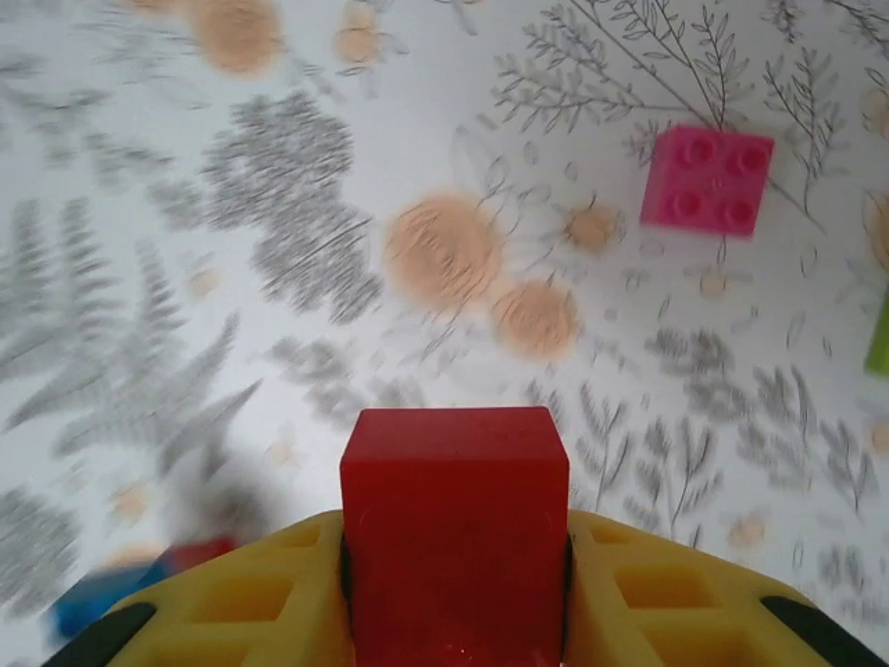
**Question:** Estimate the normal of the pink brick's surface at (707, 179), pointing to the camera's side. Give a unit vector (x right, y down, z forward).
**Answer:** [-0.16, 0.17, -0.97]

